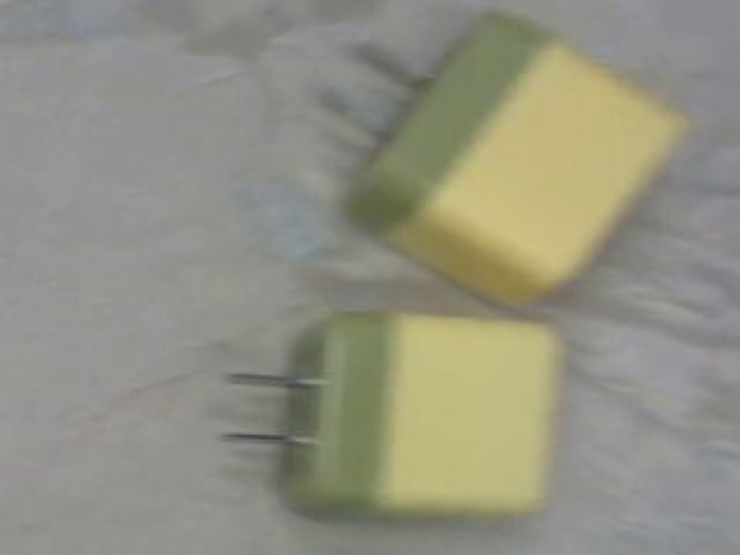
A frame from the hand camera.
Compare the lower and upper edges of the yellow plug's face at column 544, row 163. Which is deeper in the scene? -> upper
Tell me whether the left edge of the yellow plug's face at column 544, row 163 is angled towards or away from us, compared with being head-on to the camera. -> towards
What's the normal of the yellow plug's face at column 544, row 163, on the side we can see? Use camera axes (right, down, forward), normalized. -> x=0.36, y=-0.19, z=-0.92
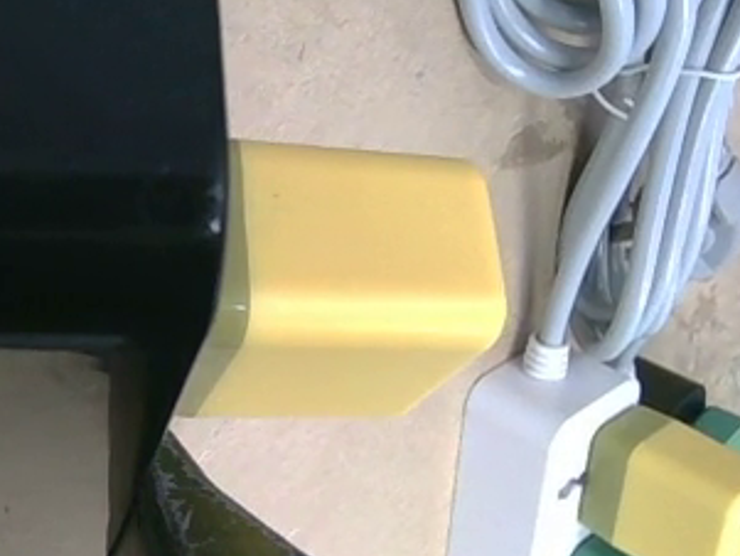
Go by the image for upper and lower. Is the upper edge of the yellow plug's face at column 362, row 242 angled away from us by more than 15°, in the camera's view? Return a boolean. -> true
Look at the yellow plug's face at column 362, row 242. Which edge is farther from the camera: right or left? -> right
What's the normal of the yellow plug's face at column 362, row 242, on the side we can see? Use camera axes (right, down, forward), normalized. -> x=0.37, y=-0.34, z=-0.86
